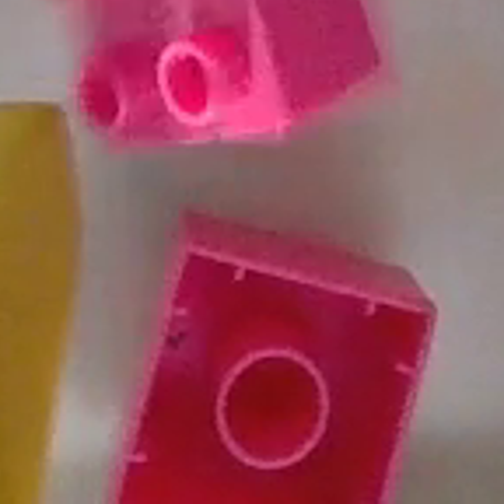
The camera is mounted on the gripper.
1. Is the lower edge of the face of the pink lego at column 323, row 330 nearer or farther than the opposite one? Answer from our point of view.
Farther.
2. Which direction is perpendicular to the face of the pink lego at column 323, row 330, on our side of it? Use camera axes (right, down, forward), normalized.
(0.07, 0.21, -0.97)
